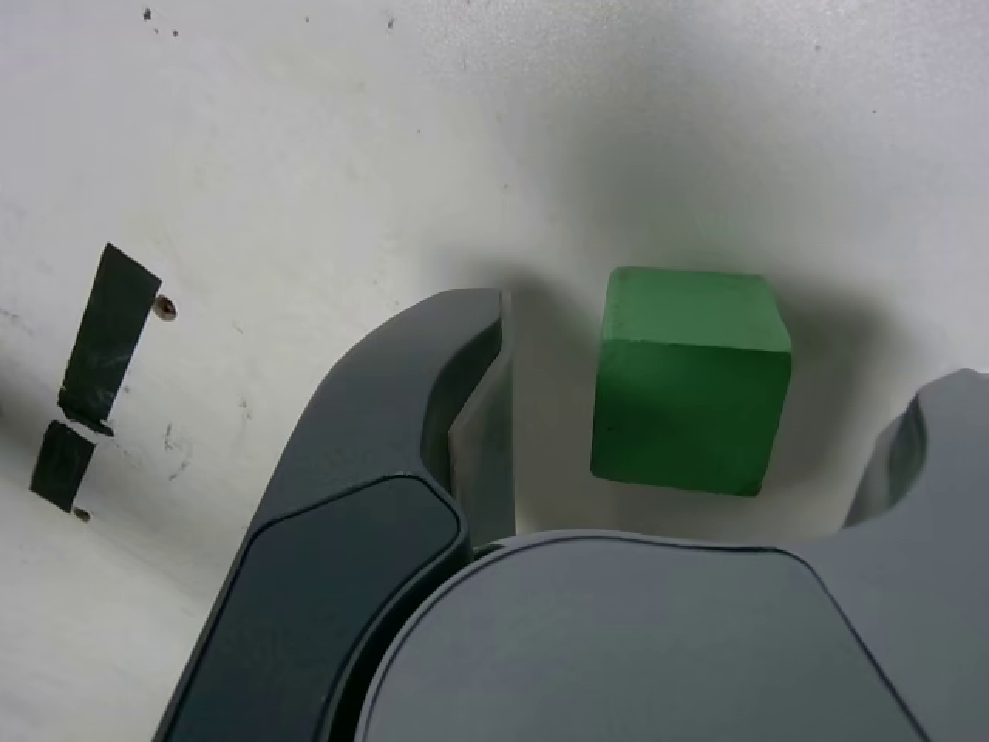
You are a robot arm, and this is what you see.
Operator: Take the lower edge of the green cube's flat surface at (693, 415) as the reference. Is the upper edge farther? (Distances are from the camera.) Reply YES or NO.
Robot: NO
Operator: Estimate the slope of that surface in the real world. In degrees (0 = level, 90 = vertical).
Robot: 4°
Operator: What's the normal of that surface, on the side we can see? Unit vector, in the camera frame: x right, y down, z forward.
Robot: x=-0.19, y=0.46, z=-0.87
